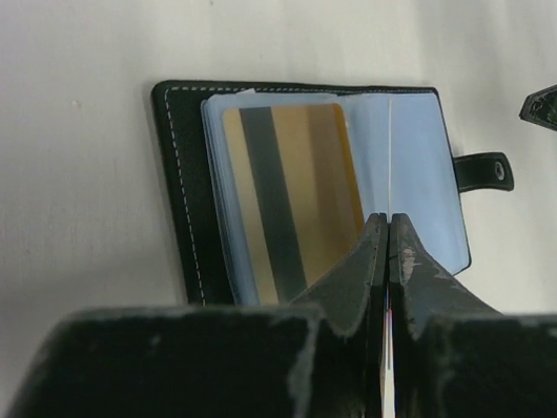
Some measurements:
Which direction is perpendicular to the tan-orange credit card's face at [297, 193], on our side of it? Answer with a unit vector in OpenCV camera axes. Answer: (0.56, -0.08, -0.83)
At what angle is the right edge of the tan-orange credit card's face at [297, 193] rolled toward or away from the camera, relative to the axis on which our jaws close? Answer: 48° away from the camera
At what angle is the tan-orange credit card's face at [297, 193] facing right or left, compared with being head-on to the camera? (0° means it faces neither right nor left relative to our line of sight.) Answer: 36° right
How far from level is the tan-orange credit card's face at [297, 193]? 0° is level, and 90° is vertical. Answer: 1°
